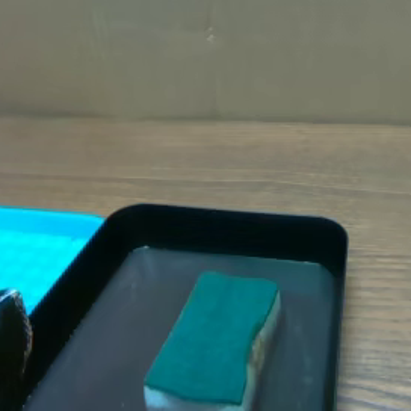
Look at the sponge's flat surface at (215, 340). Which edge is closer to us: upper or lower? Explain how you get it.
Normal (right, down, forward): x=-0.10, y=-0.84, z=-0.54
Result: Lower.
